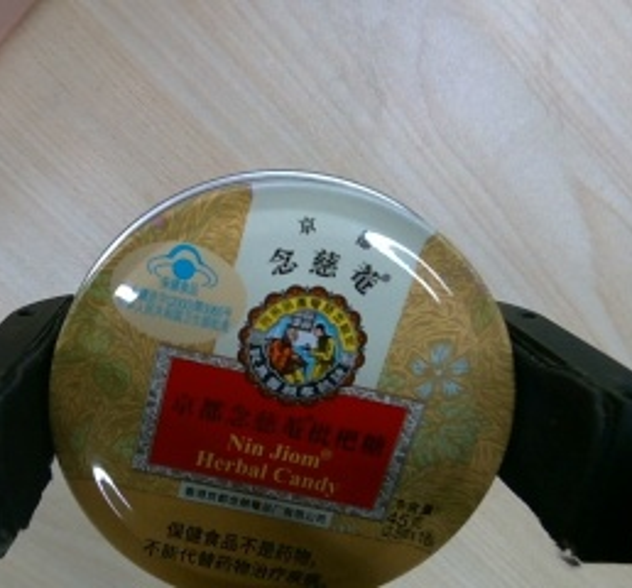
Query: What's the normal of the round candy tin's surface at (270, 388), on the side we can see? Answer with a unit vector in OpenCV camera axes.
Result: (0.16, 0.20, -0.97)
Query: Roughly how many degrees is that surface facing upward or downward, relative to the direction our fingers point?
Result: 6° upward.
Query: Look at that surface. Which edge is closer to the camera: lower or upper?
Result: The upper edge.
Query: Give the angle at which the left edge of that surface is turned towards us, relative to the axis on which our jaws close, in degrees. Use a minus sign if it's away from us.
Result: -1
